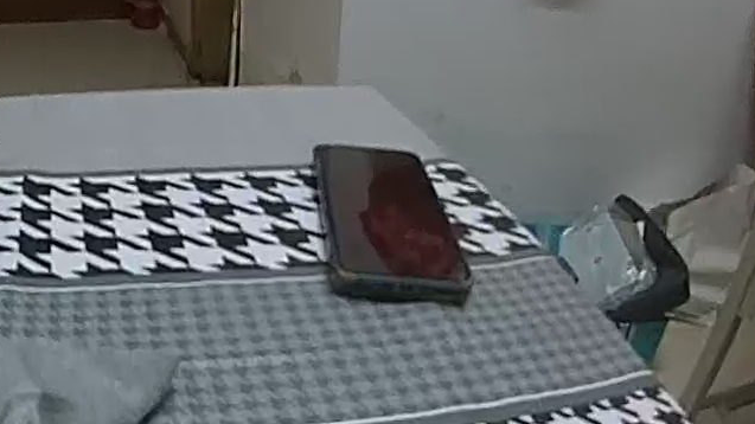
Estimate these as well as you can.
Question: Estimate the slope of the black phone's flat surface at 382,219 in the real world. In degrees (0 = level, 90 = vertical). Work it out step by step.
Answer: Normal (right, down, forward): (0.16, -0.88, -0.45)
Up: (0.16, -0.88, -0.45)
Result: 0°

